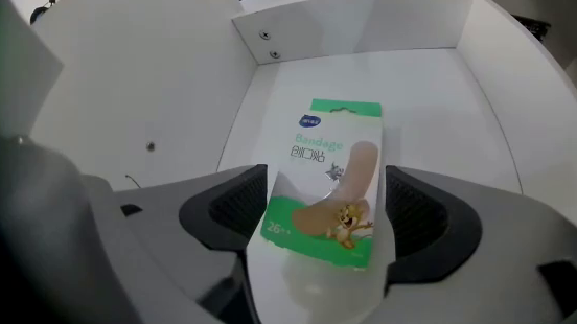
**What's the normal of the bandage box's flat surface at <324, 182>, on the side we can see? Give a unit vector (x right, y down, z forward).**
(-0.37, -0.22, -0.91)

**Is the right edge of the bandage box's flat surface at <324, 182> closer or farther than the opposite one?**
closer

